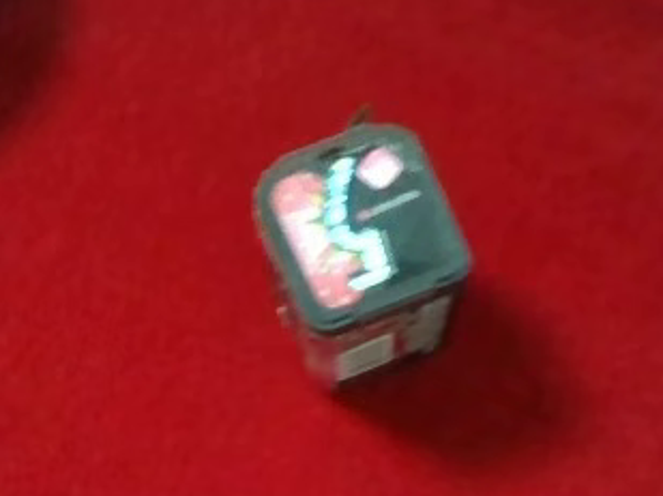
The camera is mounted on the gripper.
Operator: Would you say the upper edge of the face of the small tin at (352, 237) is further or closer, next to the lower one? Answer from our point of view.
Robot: Further.
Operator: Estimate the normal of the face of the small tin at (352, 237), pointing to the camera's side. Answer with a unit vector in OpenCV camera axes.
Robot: (-0.02, -0.31, -0.95)
